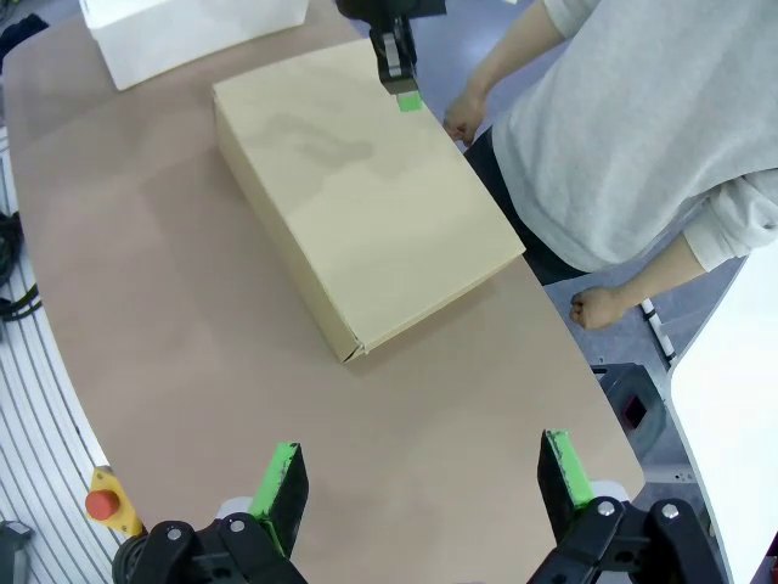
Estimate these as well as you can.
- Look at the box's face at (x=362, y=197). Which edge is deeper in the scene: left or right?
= the right edge
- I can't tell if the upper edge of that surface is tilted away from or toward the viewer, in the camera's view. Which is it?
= away from the viewer
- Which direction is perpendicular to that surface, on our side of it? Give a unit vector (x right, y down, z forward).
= (0.23, -0.28, -0.93)
